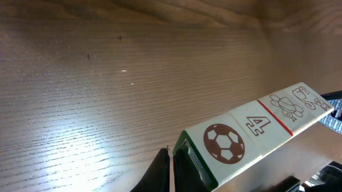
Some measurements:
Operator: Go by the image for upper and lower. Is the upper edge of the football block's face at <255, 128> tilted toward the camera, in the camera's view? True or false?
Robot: False.
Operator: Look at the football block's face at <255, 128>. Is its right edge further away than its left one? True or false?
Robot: True.
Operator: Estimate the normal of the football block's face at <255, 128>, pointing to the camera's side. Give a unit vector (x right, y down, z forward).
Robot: (0.23, -0.66, -0.72)
